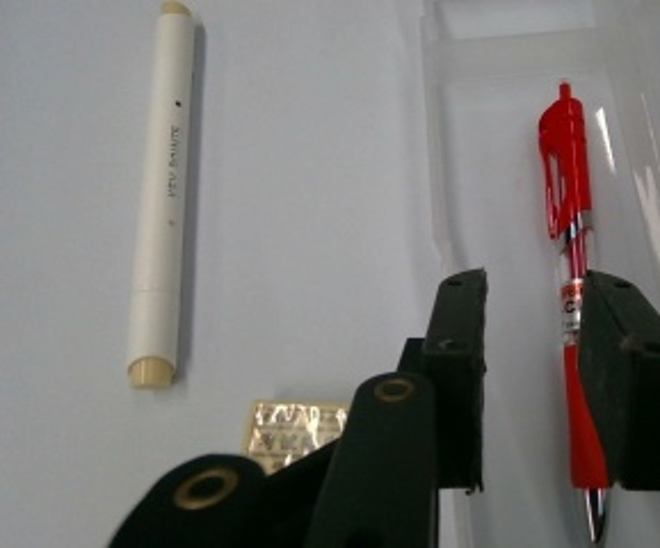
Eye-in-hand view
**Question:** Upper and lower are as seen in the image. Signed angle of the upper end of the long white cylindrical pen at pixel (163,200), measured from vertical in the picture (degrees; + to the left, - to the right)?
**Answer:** -4

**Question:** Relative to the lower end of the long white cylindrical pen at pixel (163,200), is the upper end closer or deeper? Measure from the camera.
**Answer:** Deeper

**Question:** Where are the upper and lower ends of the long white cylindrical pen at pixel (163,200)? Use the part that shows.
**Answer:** (178,3) and (149,387)

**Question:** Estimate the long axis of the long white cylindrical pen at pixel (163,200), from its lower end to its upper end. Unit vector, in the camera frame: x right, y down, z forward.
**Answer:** [-0.04, -0.93, 0.36]

